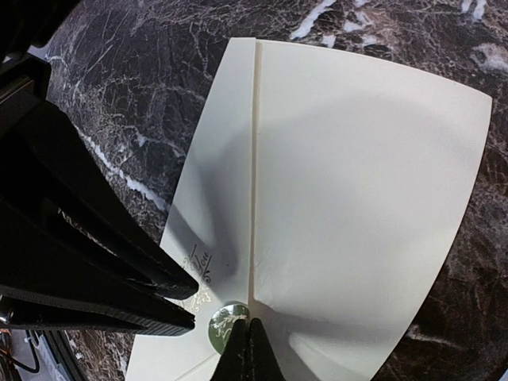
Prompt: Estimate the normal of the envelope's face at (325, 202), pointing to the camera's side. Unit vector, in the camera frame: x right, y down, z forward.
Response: x=-0.48, y=-0.07, z=-0.87

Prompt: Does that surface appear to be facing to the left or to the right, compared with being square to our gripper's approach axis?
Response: Left

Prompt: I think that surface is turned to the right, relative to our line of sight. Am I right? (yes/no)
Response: No

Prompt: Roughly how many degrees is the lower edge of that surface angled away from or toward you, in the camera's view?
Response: 2 degrees toward

